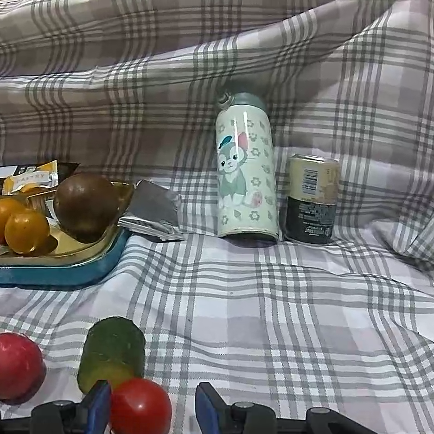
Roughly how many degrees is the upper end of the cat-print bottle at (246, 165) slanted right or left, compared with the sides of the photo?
3° left

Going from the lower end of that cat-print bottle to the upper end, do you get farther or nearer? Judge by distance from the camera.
farther

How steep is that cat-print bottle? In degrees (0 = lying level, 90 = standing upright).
48°

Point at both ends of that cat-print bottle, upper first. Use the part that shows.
(240, 91) and (248, 240)

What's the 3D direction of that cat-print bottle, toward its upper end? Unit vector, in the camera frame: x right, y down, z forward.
[0.01, -0.95, 0.31]

